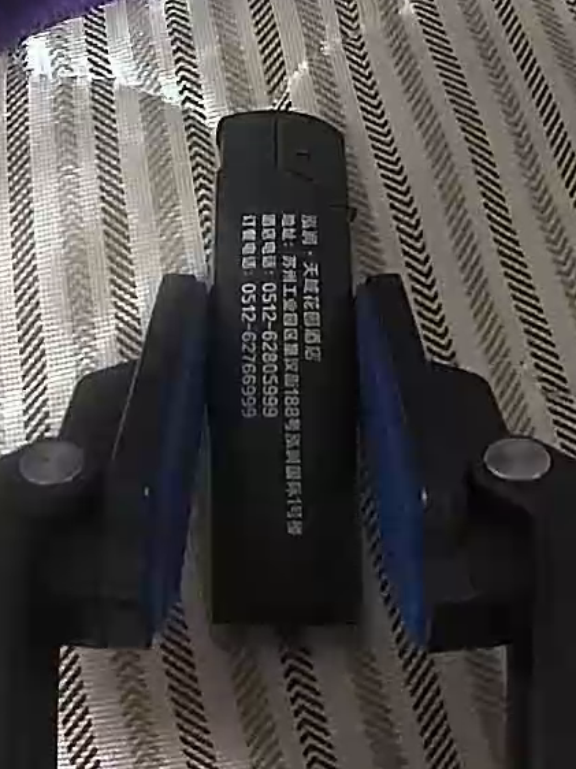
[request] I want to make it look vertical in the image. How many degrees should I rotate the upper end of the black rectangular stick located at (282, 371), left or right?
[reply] Turn it 1° right
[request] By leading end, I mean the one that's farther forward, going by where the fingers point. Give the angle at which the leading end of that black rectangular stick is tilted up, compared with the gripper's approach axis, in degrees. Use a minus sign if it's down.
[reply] 44
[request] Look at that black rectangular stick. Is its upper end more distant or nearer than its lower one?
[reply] More distant
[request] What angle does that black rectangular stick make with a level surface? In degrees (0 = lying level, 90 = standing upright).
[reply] 2°
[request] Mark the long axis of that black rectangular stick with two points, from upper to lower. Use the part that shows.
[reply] (275, 108) and (289, 631)
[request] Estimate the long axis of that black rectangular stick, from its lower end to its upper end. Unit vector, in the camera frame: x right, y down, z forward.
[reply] [-0.03, -0.98, 0.19]
